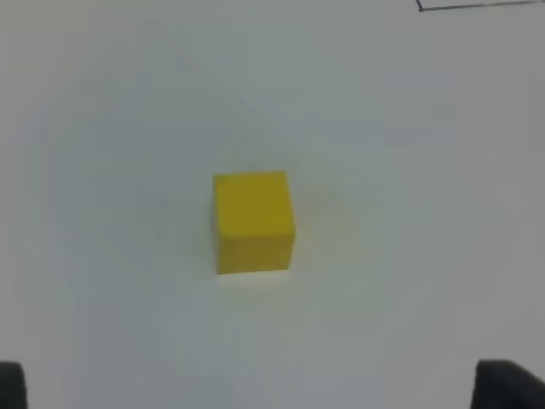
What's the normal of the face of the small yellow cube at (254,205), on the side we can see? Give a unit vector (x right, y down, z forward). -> x=0.14, y=-0.55, z=-0.82
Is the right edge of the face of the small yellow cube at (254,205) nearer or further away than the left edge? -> Further away.
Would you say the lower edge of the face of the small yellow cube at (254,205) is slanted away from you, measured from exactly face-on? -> No.
